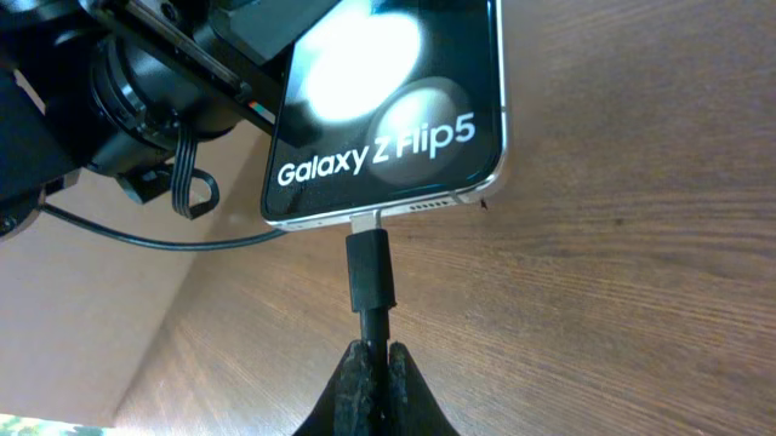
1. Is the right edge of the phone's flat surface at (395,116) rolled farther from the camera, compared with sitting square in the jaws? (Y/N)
N
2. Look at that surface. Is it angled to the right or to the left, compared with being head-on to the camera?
To the left
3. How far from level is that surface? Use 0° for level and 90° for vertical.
17°
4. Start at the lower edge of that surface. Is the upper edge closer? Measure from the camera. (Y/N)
N
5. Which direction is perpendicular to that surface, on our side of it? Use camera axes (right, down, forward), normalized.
(-0.50, -0.33, -0.80)
